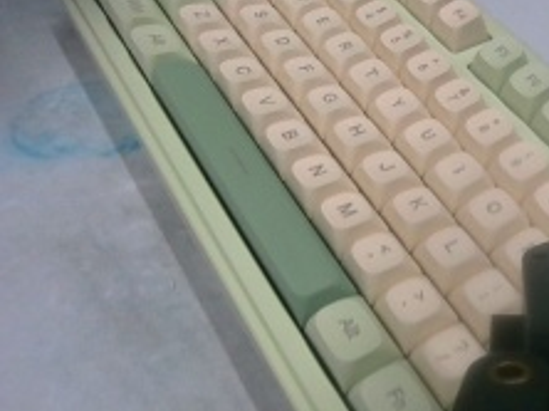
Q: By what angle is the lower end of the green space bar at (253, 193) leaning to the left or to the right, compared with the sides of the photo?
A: 34 degrees right
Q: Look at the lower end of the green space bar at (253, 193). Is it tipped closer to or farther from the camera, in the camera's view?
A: closer
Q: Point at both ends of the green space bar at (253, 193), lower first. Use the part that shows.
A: (330, 308) and (162, 57)
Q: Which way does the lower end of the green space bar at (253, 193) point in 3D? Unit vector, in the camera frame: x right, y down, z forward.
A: (0.39, 0.64, -0.67)
